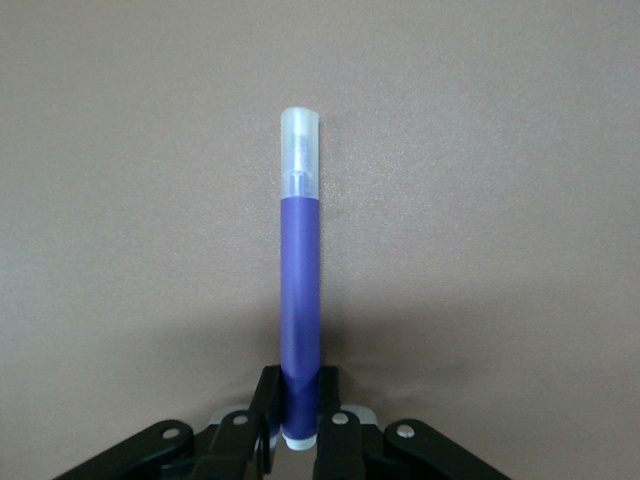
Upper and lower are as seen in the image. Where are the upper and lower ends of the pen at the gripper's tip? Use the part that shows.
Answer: x=299, y=107 and x=301, y=449
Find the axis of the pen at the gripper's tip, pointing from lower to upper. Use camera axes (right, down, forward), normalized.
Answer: [-0.01, -1.00, 0.05]
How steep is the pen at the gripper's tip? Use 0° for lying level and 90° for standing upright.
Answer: 2°
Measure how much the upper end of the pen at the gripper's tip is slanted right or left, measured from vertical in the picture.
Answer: 0°
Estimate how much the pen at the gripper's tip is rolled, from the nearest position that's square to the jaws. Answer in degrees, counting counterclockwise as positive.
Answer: -1
